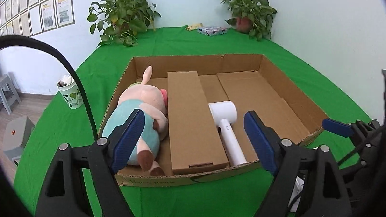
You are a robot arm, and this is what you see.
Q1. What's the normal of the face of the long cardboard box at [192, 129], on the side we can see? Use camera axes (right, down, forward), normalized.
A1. [0.06, -0.73, -0.68]

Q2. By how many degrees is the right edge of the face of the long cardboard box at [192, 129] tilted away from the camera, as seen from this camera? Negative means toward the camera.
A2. 4

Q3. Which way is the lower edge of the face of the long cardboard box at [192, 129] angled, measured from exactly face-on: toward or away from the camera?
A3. Toward the camera

